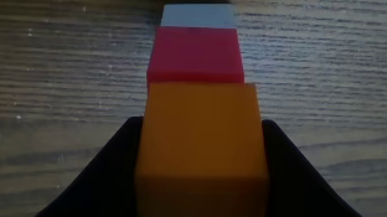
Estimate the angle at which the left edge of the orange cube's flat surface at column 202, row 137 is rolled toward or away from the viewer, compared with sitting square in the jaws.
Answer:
Toward by 2 deg.
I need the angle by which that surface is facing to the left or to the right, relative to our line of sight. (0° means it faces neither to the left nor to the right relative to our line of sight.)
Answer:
Right by 2 deg.
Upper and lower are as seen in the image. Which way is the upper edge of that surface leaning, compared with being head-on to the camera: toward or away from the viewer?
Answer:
Away.
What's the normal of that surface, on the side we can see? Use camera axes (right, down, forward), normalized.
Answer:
[0.01, -0.59, -0.81]
